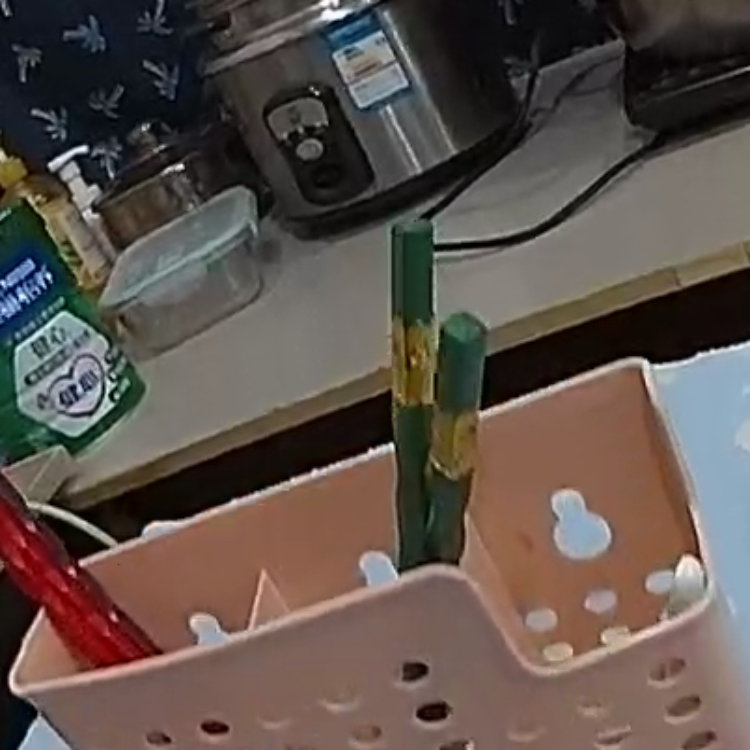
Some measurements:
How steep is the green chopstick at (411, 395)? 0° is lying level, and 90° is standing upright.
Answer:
64 deg
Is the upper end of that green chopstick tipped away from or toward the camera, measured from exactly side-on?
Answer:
toward
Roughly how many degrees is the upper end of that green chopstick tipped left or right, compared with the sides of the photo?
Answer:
0 deg
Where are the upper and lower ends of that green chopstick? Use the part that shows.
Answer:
(412, 221) and (411, 569)
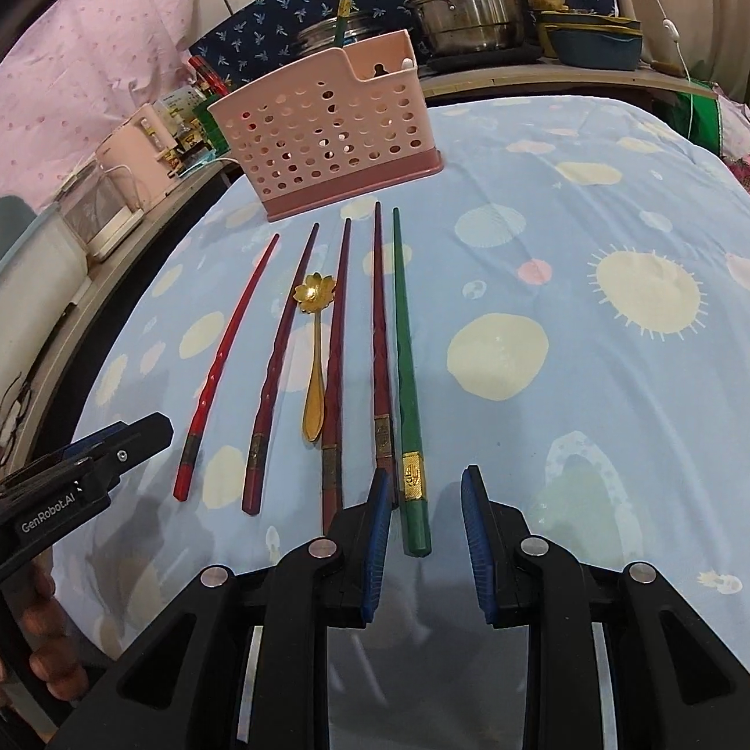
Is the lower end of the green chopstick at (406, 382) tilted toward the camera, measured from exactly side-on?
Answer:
yes
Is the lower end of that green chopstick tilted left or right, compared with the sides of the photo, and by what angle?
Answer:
right by 4 deg
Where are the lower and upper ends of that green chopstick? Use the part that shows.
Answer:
(419, 557) and (396, 208)
